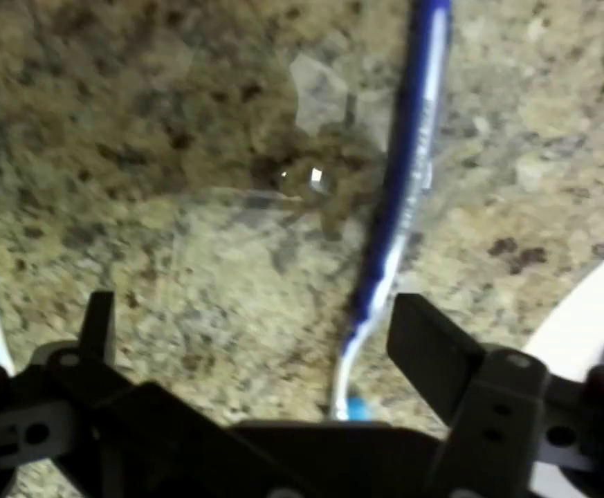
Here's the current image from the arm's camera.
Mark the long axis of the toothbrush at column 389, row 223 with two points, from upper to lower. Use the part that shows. column 452, row 0 and column 333, row 419
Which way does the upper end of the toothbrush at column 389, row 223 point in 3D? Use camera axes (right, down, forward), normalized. x=0.17, y=-0.89, z=-0.42
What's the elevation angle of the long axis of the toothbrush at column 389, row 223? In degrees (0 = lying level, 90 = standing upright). 0 deg
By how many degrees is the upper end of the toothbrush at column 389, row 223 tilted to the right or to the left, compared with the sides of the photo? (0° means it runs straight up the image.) right by 16 deg
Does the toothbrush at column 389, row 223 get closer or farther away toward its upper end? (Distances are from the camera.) closer
